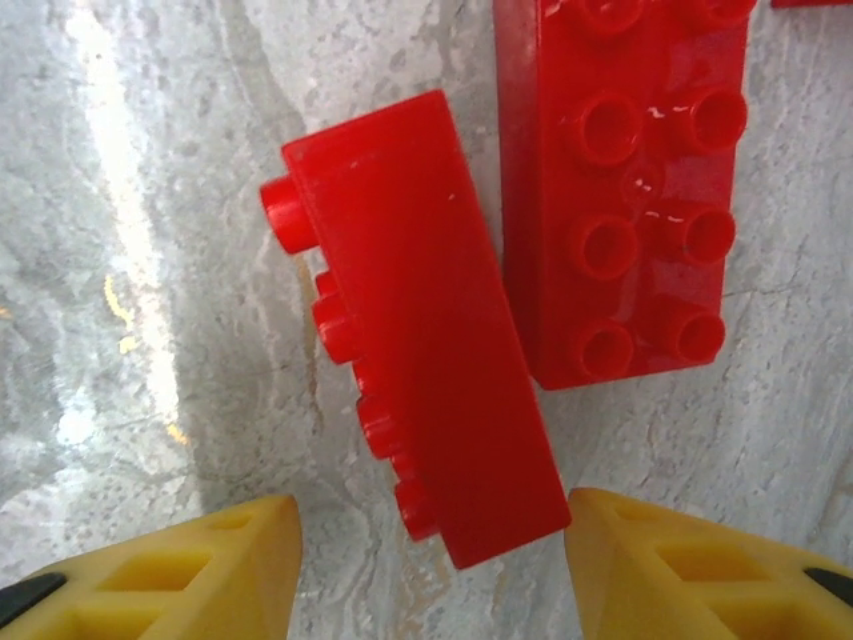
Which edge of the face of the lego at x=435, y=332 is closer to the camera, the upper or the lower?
The upper edge

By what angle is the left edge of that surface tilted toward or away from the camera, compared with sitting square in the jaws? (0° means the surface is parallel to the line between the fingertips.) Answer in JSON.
{"direction": "toward", "degrees": 7}

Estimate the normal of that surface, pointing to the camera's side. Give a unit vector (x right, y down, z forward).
x=0.13, y=0.33, z=-0.94

